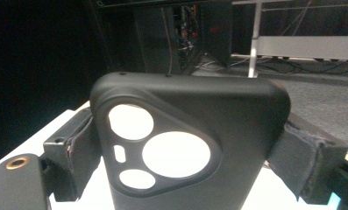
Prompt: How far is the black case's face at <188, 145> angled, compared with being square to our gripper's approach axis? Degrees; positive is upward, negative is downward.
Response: -7

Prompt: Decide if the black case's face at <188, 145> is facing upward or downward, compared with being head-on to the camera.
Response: Down

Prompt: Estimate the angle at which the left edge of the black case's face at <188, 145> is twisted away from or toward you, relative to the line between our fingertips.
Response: 2 degrees away

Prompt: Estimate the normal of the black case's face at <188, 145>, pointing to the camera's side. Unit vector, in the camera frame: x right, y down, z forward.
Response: x=0.02, y=0.42, z=-0.91

